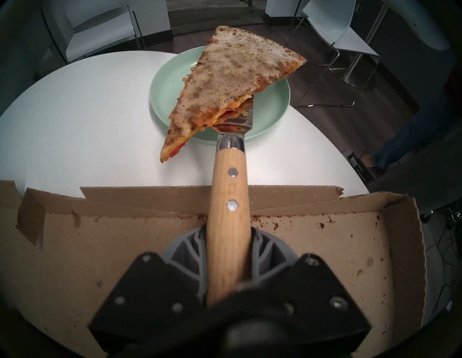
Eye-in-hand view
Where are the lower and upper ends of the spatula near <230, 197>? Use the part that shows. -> <223, 306> and <236, 96>
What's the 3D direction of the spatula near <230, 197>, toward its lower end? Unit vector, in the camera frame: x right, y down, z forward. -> [-0.05, 0.85, -0.52]
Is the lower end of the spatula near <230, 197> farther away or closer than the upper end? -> Closer.
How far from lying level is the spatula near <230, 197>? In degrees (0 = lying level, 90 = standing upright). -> 9°.
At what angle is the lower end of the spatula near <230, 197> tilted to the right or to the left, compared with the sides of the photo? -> 4° left.
